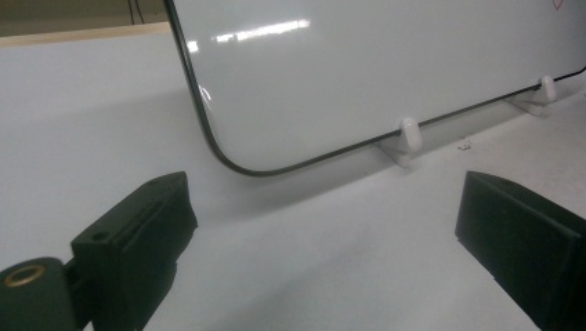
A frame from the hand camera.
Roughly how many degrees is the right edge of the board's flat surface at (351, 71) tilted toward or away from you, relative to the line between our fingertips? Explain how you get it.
Normal (right, down, forward): (0.43, 0.06, -0.90)
Line between the fingertips: (1.00, 0.00, 0.00)
Result: Away by 25°.
